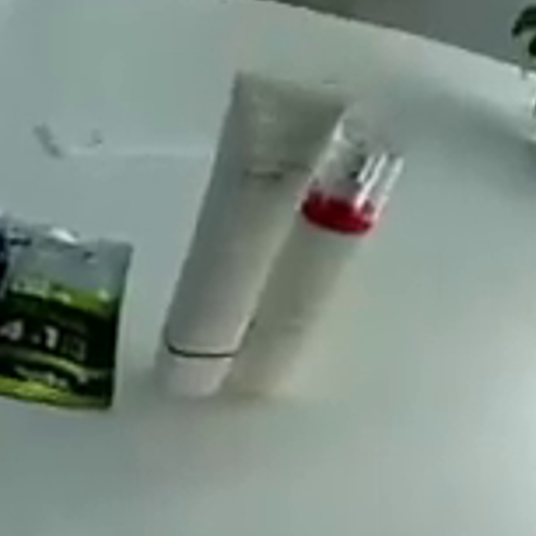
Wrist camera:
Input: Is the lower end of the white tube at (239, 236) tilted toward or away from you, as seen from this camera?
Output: away
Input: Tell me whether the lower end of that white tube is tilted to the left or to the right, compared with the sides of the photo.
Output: left
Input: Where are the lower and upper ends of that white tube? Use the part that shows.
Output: (181, 394) and (298, 79)
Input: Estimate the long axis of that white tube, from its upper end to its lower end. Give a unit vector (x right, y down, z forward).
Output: [-0.33, 0.80, 0.50]
